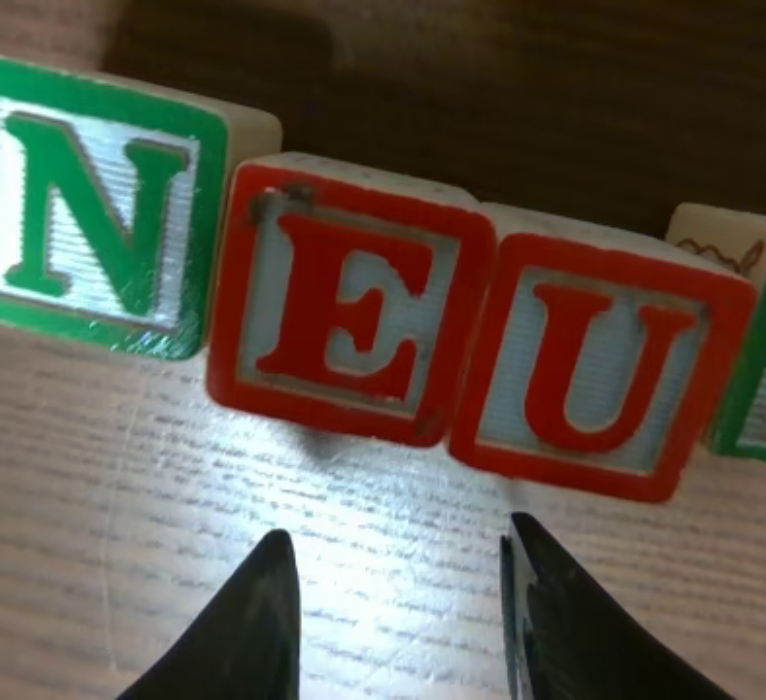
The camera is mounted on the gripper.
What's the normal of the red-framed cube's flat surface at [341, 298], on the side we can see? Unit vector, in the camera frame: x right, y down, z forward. (0.02, 0.31, -0.95)
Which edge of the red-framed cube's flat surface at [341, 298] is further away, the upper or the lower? lower
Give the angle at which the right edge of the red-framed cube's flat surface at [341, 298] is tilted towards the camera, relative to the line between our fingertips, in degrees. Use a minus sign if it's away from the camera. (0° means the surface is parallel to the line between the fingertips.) -1
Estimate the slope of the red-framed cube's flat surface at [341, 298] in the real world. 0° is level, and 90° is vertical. 3 degrees
